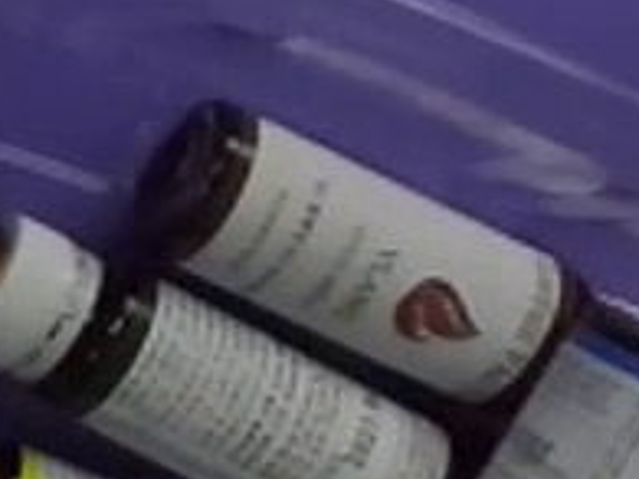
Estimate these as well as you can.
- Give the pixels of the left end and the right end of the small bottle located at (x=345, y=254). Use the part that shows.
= (x=153, y=156) and (x=546, y=356)
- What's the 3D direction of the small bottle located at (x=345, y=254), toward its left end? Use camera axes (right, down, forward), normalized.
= (-0.82, -0.46, -0.34)
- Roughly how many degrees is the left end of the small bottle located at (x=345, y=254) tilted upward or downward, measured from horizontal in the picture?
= up by 27°
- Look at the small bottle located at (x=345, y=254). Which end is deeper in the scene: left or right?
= right
